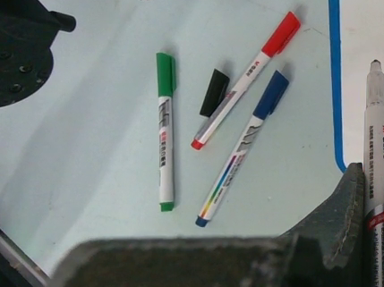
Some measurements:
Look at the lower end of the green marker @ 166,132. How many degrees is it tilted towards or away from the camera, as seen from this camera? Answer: towards the camera by 14°
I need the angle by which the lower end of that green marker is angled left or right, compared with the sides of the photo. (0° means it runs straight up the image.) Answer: 0°
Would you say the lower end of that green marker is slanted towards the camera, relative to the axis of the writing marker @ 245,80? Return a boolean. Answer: true
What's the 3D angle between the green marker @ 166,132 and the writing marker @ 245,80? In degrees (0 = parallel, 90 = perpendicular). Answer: 46°
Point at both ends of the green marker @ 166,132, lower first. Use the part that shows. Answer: 166,211 and 166,53
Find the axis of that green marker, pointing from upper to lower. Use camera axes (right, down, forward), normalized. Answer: (0.02, 0.98, -0.20)
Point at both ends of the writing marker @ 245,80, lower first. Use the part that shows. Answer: 193,147 and 296,16
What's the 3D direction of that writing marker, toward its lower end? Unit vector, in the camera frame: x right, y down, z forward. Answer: (-0.56, 0.78, 0.28)
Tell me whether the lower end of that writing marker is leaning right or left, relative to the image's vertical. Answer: left
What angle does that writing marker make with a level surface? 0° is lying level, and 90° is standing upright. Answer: 0°
